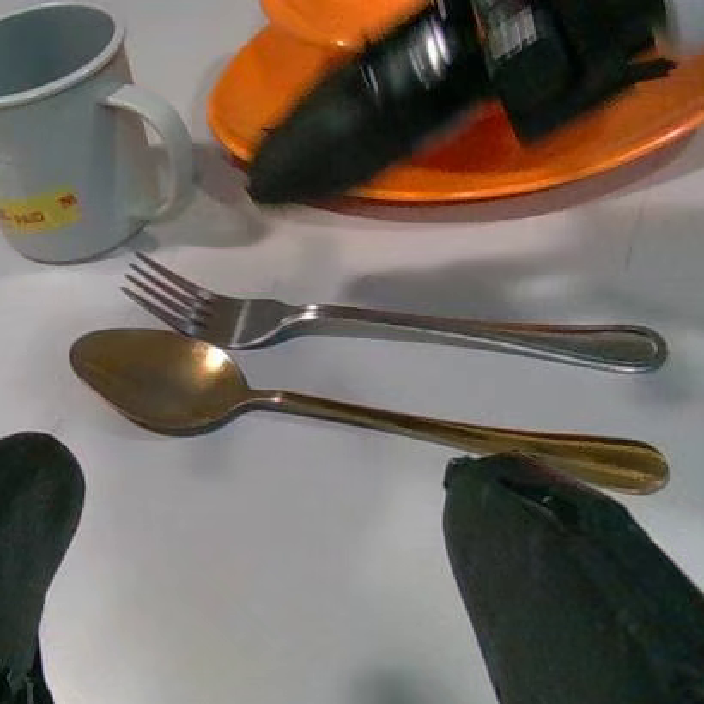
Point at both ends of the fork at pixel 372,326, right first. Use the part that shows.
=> 668,347 and 121,308
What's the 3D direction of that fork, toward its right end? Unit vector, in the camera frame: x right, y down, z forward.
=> x=0.99, y=0.09, z=-0.13
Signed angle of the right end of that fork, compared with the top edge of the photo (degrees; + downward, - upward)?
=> 4
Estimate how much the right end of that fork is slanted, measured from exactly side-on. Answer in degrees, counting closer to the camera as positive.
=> 7
